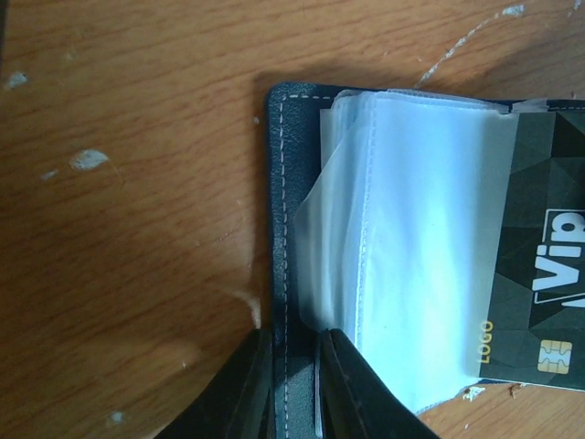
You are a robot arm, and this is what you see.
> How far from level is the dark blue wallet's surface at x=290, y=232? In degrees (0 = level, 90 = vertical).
15°
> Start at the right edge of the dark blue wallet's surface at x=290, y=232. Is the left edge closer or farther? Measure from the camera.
Closer
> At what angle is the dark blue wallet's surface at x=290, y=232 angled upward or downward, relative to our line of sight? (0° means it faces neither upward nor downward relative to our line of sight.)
Downward by 13°
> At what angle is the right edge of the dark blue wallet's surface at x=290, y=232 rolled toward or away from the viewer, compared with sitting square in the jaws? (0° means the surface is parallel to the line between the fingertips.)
Away from the viewer by 11°
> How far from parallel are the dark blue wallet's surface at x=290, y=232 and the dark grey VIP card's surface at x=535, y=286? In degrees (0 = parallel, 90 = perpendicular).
28°
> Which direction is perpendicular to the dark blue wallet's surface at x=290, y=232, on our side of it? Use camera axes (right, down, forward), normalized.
x=0.18, y=0.19, z=-0.97
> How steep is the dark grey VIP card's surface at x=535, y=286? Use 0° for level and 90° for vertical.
43°
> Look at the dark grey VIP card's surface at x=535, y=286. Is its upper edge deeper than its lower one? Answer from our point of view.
No
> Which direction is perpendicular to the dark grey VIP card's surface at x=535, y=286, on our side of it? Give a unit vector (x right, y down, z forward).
x=-0.30, y=0.20, z=-0.93
